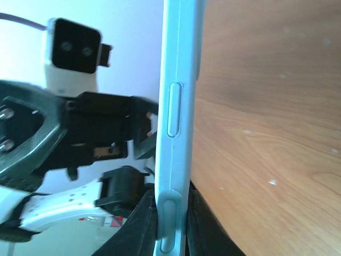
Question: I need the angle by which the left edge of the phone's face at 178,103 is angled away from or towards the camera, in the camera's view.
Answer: Towards the camera by 3 deg

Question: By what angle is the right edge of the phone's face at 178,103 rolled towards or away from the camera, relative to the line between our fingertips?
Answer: Away from the camera by 2 deg

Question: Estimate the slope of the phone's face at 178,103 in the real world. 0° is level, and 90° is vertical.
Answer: 73 deg

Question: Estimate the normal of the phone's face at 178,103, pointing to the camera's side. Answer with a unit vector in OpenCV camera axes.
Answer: x=0.01, y=0.08, z=-1.00

